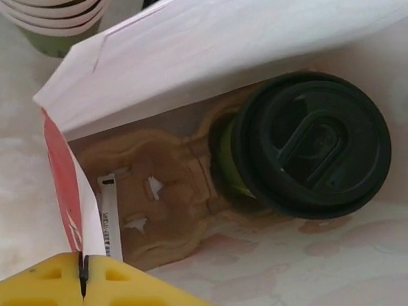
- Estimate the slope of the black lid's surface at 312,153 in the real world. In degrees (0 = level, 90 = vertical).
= 11 deg
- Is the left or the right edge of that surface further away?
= the right edge
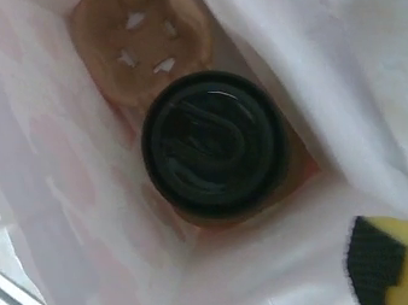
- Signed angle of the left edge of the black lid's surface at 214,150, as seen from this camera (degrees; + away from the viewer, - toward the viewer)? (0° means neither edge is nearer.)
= 2
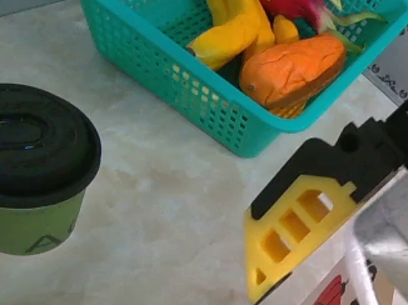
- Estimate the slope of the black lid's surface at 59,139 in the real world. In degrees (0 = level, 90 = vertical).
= 2 deg
